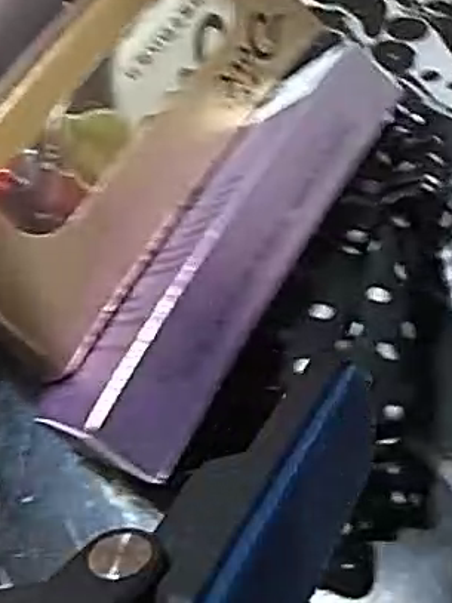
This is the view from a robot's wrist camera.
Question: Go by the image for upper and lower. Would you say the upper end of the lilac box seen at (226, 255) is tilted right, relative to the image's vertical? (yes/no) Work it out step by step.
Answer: Ends: upper (364, 52); lower (102, 464)
Result: yes

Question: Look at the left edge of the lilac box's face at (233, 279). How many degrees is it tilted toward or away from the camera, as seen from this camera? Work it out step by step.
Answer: Normal (right, down, forward): (0.34, -0.10, -0.94)
Result: toward by 20 deg

